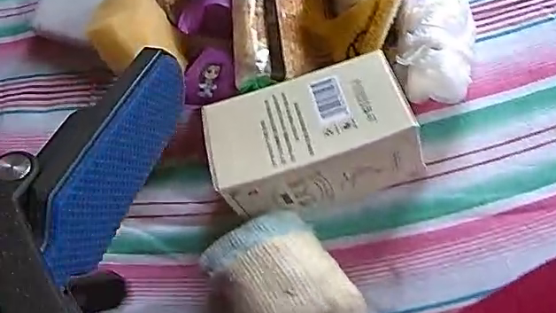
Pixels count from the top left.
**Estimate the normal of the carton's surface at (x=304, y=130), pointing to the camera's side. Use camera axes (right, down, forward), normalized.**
(-0.32, -0.42, -0.85)

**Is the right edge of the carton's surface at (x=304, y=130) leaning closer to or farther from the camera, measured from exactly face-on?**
closer

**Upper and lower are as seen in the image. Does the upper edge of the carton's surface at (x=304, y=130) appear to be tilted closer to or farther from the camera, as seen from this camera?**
farther

